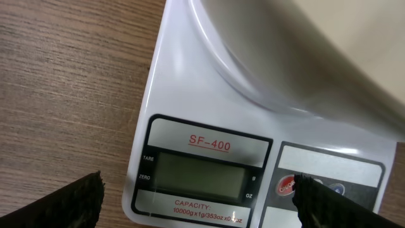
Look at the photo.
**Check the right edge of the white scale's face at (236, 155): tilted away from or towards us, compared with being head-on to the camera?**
away

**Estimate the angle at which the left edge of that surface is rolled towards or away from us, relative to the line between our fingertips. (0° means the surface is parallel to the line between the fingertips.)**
towards by 5°

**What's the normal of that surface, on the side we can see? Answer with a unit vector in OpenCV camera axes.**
[0.09, 0.06, -0.99]

